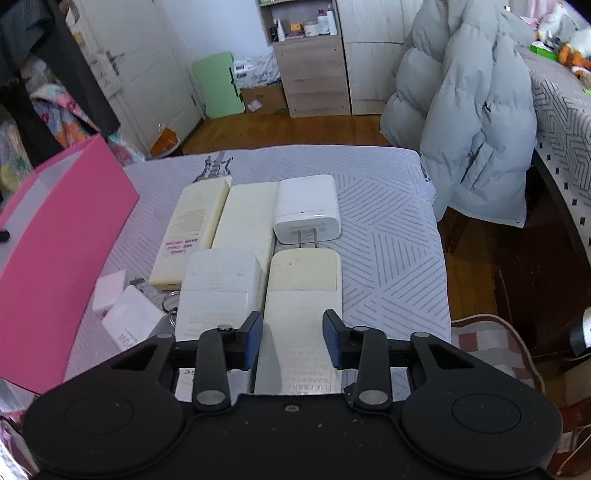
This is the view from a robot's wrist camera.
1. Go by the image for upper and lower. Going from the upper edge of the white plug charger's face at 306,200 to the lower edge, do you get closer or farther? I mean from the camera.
closer
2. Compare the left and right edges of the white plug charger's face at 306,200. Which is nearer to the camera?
right
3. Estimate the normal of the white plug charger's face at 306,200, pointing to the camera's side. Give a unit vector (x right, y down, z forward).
(-0.19, -0.60, -0.77)
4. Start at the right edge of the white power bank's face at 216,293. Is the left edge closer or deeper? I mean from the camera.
deeper
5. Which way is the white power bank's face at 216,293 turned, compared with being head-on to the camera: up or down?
up
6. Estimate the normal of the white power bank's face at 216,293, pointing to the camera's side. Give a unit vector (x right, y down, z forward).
(-0.12, -0.48, -0.87)
